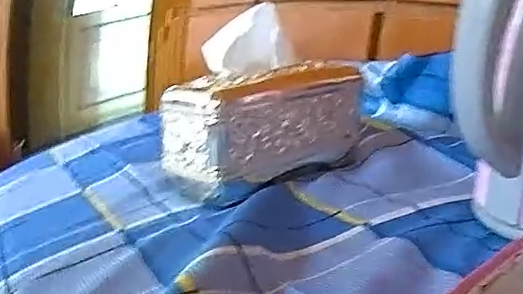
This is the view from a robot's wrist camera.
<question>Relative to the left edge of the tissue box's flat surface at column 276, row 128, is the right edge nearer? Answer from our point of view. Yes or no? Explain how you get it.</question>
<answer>Normal (right, down, forward): x=0.54, y=0.15, z=-0.83
Result: no</answer>
